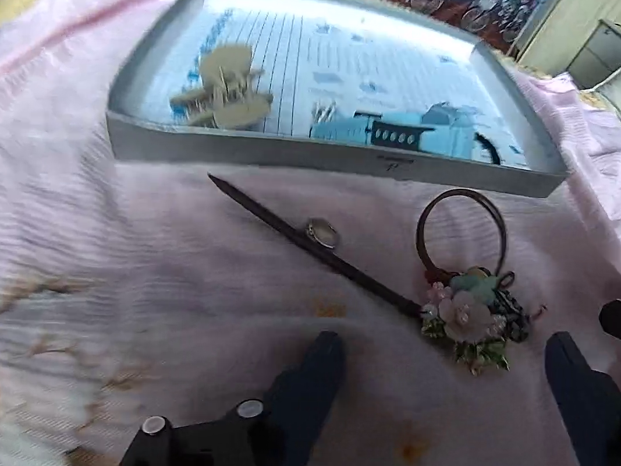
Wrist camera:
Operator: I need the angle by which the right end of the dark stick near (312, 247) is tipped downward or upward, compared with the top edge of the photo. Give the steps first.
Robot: Ends: right (422, 315); left (208, 174)
Result: 33° downward
